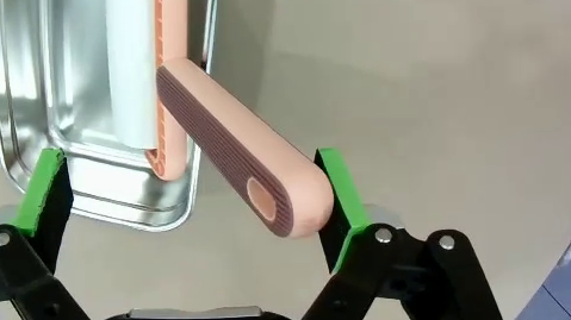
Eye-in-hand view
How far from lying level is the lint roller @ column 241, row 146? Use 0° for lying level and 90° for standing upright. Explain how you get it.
Ends: upper column 164, row 62; lower column 320, row 228
Axis, lower to upper (right, down, forward): [-0.56, -0.54, 0.63]
Up: [0.00, 0.56, -0.83]
Result: 55°
